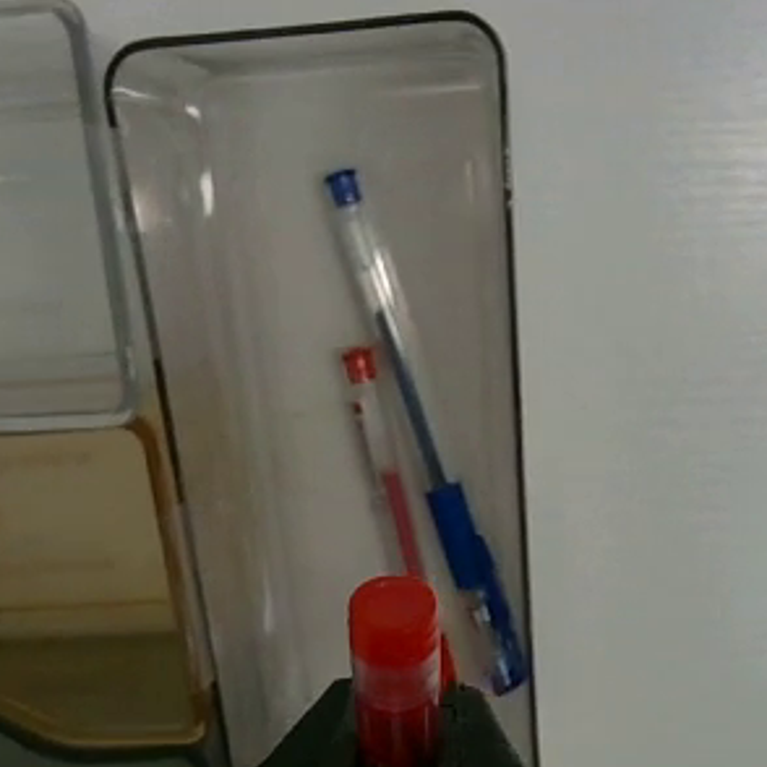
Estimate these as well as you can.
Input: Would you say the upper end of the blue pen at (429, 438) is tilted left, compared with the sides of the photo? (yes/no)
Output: yes
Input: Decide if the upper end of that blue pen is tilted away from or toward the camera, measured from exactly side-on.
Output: toward
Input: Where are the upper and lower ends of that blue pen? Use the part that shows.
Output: (337, 171) and (514, 689)
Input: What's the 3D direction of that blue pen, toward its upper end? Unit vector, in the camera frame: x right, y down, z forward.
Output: [-0.33, -0.94, -0.10]
